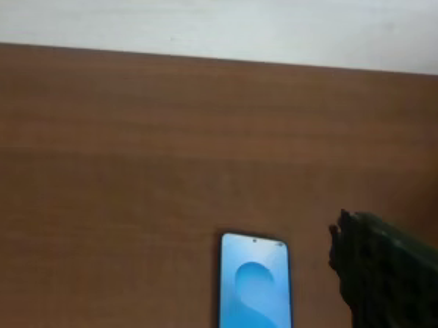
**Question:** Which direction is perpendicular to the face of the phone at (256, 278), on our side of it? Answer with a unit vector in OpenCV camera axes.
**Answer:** x=0.27, y=-0.38, z=-0.88

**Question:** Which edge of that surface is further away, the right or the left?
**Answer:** the right edge

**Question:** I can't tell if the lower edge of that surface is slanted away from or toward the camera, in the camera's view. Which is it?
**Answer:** toward the camera

